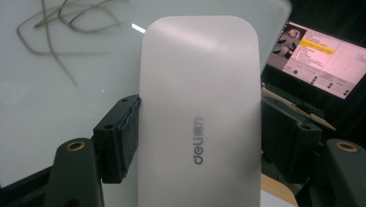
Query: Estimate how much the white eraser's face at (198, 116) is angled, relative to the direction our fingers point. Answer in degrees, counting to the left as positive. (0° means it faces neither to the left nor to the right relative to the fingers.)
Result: 3
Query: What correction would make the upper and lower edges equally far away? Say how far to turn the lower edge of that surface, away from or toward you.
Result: Turn it 2° away from me.
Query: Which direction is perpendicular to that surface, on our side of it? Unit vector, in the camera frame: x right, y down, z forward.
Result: x=-0.05, y=-0.11, z=-0.99
